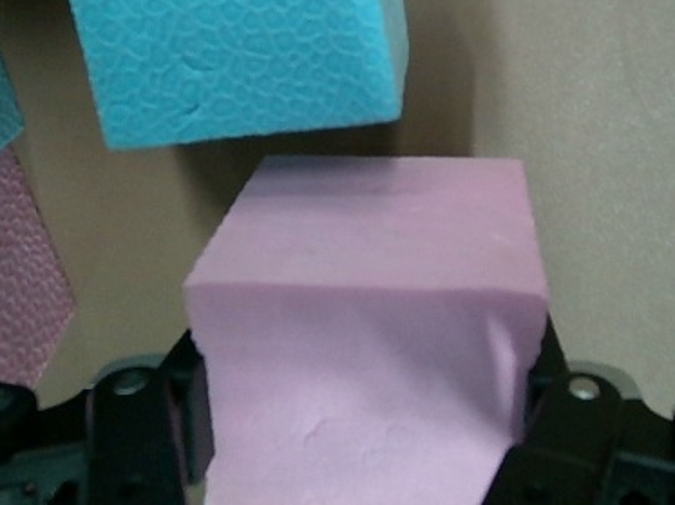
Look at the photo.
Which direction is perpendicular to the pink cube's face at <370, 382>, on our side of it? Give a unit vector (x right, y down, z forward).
(-0.14, 0.52, -0.84)
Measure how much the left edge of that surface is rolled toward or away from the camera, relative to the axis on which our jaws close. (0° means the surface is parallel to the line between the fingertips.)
2 deg away
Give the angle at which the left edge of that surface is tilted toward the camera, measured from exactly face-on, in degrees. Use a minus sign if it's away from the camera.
-7
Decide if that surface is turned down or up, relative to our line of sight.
down
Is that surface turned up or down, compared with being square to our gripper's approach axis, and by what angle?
13 deg down
